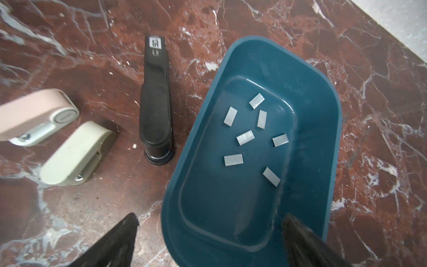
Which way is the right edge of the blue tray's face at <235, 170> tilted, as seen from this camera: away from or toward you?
away
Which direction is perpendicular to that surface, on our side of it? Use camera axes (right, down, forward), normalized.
x=0.25, y=-0.21, z=-0.94
